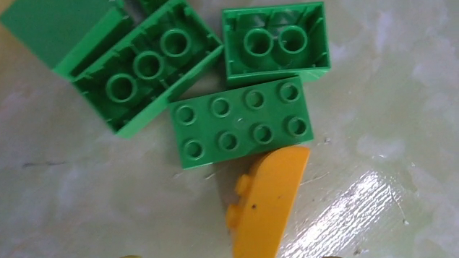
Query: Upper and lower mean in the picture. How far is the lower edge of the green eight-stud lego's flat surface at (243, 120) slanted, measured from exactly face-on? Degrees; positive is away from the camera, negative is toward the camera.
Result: -8
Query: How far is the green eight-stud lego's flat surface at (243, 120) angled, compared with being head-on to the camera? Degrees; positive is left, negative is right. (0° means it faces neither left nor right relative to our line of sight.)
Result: -6
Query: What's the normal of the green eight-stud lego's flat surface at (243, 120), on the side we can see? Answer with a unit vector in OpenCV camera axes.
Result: (0.05, -0.11, -0.99)
